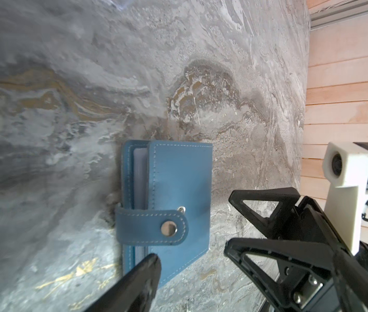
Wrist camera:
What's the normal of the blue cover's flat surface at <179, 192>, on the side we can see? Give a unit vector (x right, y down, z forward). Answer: (0.66, 0.10, -0.75)
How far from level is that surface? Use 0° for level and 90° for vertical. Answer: 2°
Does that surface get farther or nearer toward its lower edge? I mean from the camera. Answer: Farther
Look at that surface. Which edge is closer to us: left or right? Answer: Left
